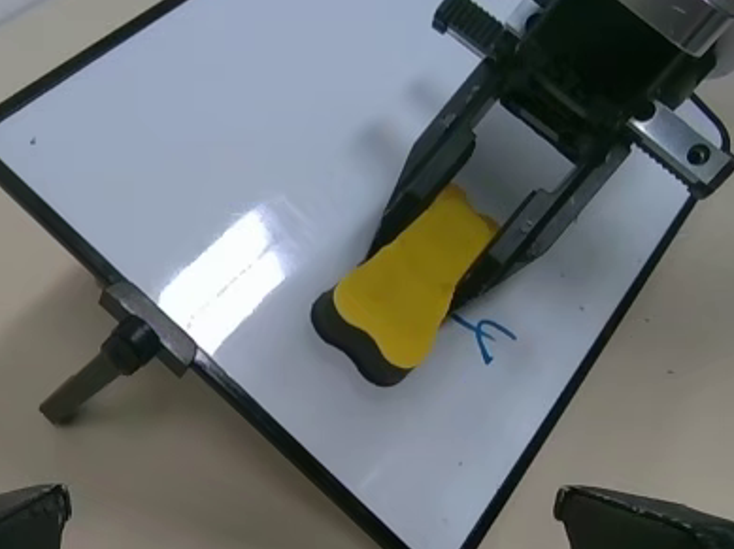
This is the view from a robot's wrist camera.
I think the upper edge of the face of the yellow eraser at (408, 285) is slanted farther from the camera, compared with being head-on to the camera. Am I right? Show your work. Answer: Normal (right, down, forward): x=0.34, y=-0.43, z=-0.84
Result: yes
